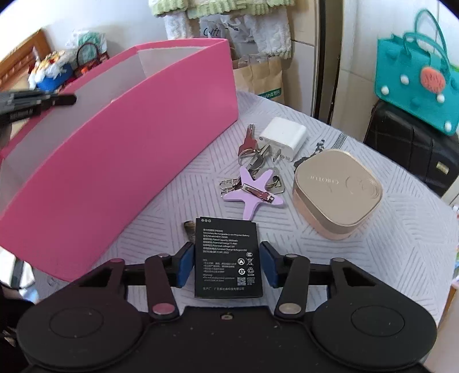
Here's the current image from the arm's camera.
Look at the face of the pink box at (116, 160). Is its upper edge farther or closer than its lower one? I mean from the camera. Closer
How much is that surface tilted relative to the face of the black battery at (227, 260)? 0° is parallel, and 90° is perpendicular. 73°
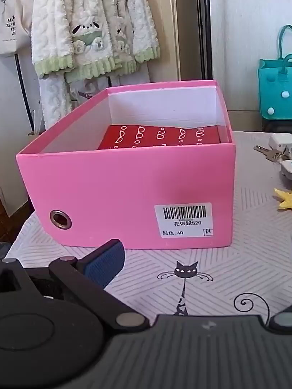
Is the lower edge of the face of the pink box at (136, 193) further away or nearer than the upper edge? Further away
